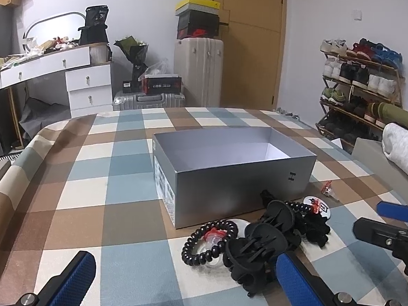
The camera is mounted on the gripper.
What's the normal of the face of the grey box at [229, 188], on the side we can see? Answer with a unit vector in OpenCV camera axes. [0.41, 0.41, -0.82]
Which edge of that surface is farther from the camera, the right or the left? Right
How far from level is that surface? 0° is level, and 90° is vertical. 89 deg
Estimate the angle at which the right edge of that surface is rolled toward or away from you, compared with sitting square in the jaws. 19 deg away
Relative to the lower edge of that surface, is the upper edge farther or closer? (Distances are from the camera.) Closer
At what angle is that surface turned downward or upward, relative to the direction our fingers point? 21 deg down
